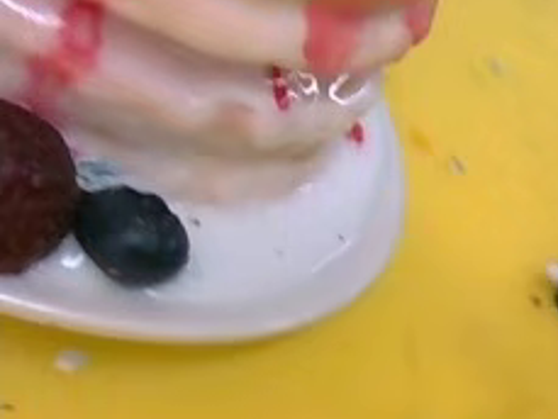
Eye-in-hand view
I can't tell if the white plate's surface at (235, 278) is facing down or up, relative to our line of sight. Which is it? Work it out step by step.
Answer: Normal (right, down, forward): [0.55, -0.47, -0.69]
Result: Up
